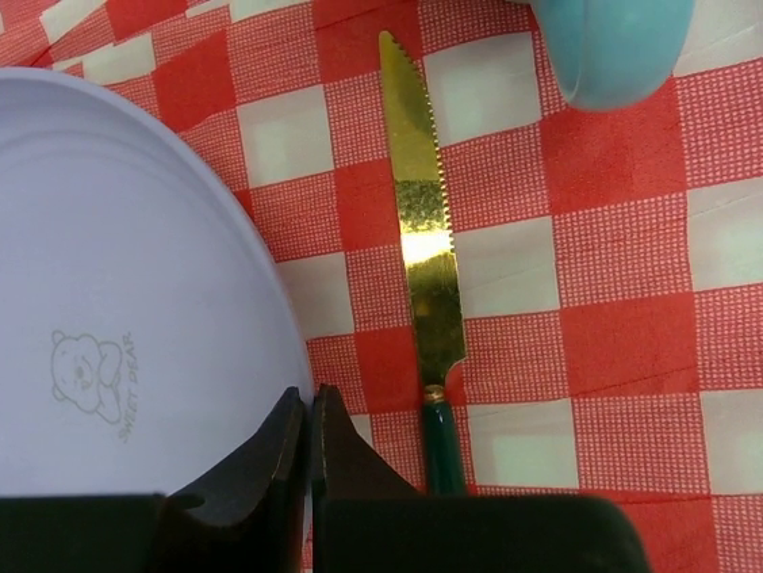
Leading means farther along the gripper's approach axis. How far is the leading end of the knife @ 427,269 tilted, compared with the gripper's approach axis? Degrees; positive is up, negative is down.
44
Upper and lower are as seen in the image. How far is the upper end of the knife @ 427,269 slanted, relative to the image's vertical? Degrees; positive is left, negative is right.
6
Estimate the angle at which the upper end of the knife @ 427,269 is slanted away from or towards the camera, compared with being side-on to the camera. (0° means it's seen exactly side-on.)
away from the camera by 2 degrees
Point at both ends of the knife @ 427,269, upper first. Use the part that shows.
400,28 and 450,494
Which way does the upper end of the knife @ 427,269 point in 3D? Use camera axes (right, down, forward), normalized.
[-0.11, -0.99, 0.00]
